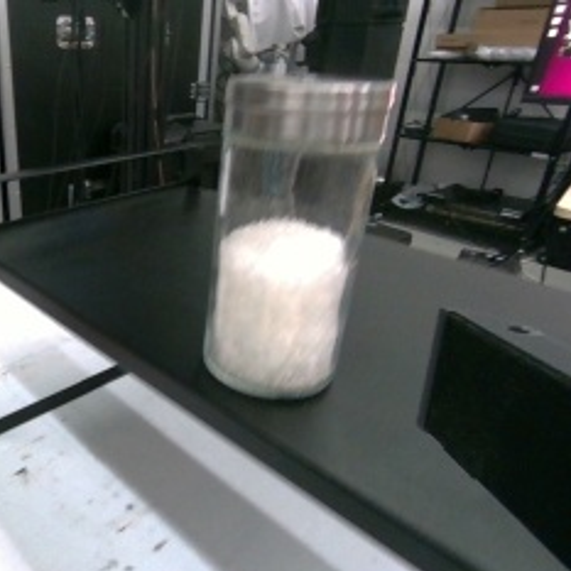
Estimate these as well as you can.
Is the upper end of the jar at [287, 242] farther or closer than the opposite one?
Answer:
Closer
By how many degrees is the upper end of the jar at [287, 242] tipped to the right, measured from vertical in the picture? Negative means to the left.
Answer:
7
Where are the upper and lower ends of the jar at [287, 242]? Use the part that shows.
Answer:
[307, 75] and [268, 397]
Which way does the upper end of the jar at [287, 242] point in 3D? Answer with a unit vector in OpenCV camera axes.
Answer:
[0.11, -0.92, -0.38]
